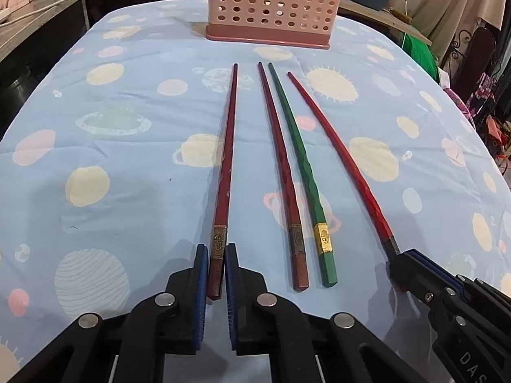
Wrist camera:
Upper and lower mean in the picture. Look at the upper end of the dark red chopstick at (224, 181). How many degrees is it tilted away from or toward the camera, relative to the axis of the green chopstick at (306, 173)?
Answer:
0 degrees
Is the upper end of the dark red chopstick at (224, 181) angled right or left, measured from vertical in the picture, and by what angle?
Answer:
right by 6 degrees
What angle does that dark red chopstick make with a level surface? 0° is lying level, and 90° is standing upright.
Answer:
0 degrees
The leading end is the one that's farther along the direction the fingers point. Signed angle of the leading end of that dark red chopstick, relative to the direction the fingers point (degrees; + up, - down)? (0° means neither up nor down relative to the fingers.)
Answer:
40
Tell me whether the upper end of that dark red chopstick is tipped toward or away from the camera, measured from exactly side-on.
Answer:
away
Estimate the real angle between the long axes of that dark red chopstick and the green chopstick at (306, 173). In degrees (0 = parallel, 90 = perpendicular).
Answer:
6 degrees
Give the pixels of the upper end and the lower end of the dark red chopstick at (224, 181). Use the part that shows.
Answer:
(235, 63) and (212, 299)
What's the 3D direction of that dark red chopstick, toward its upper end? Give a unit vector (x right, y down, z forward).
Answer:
[0.01, -0.83, 0.55]
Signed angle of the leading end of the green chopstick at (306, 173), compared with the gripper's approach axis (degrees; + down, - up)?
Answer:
-40
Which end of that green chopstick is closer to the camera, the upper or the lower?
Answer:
lower
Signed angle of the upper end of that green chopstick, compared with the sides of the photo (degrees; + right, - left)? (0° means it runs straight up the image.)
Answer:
-15
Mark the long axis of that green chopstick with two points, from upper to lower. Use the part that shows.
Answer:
(269, 63) and (331, 286)
